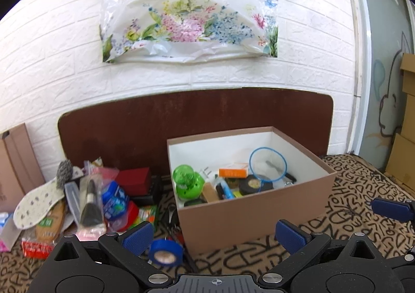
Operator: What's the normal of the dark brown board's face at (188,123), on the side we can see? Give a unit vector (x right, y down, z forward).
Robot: [0.23, 0.32, -0.92]
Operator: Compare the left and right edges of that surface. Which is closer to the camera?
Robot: the left edge
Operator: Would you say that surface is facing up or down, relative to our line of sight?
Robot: down
